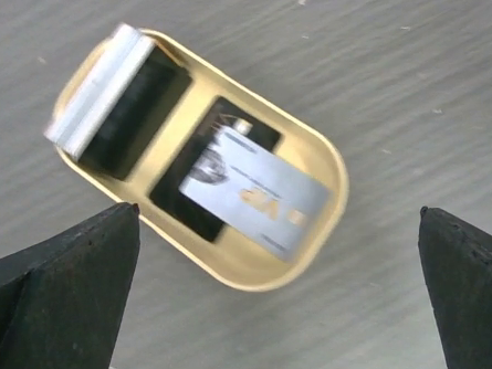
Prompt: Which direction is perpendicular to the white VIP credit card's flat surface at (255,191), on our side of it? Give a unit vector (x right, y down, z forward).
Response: (-0.17, -0.14, -0.98)

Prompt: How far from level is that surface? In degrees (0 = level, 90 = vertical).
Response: 3°

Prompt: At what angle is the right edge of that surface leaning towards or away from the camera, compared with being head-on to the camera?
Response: 9° towards the camera

